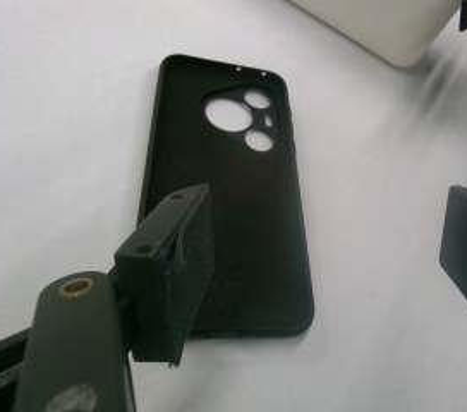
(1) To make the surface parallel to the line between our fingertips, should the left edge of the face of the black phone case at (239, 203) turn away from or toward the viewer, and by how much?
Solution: Turn it 19 degrees away from the viewer
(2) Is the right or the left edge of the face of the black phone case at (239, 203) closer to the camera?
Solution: The left edge
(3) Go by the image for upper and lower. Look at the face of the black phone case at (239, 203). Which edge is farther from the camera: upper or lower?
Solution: The upper edge
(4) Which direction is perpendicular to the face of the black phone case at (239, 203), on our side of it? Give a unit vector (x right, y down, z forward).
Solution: x=0.20, y=-0.54, z=-0.82
